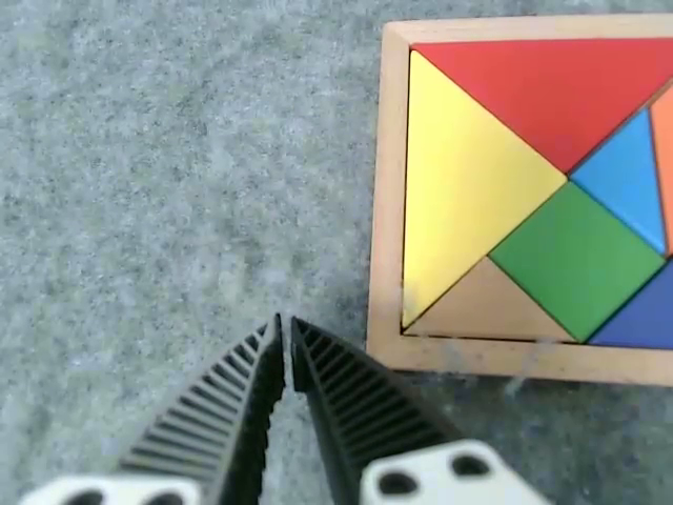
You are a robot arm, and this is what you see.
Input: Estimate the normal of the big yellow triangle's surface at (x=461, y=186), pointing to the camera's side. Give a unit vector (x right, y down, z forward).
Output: (-0.12, -0.28, -0.95)
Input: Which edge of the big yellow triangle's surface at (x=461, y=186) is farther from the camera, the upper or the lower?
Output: the upper edge
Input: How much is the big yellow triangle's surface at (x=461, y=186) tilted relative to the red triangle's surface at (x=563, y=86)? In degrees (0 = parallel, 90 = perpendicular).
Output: 2°
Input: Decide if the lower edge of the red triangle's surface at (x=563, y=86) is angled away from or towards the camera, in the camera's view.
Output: towards the camera
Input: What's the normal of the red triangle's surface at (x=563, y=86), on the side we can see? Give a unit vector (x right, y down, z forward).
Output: (-0.10, -0.30, -0.95)
